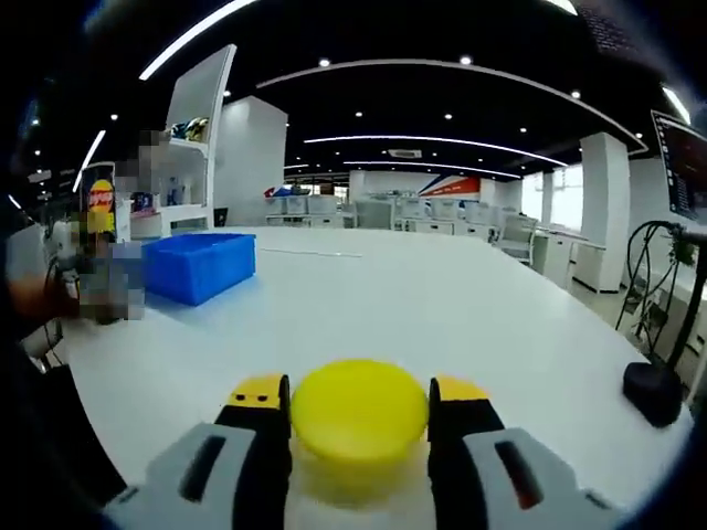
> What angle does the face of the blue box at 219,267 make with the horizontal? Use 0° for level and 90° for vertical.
85 deg
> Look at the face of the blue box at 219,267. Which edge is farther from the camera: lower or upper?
the lower edge
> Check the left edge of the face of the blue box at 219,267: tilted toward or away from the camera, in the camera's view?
toward the camera
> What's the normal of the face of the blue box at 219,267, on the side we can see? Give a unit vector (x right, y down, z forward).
x=0.97, y=0.16, z=-0.19
